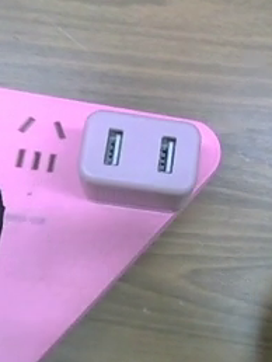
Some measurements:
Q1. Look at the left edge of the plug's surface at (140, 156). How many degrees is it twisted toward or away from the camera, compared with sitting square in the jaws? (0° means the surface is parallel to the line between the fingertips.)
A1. toward by 5°

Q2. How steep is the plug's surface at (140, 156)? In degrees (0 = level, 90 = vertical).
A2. 5°

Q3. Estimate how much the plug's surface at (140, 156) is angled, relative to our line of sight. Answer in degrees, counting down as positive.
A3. -7

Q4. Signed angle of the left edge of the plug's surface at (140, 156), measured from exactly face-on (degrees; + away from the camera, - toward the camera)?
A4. -1

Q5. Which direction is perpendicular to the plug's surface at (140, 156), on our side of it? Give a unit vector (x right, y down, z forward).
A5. (0.00, -0.08, -1.00)

